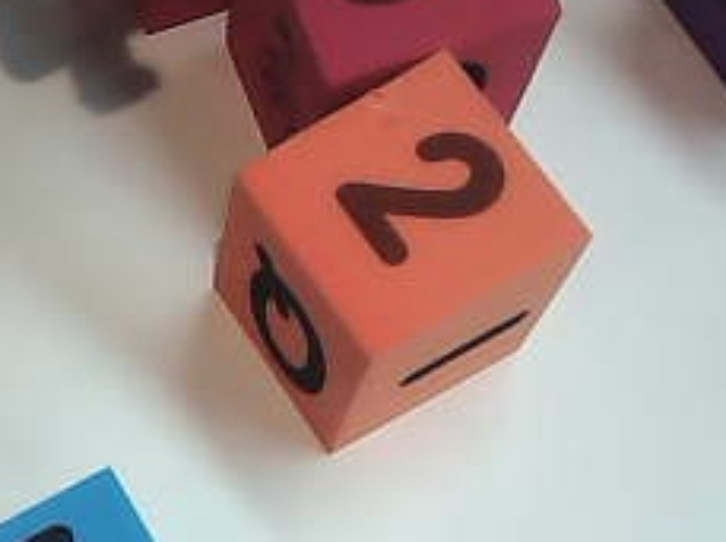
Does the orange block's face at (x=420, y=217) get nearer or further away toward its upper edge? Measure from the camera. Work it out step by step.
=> Normal (right, down, forward): (0.16, -0.47, -0.87)
Result: further away
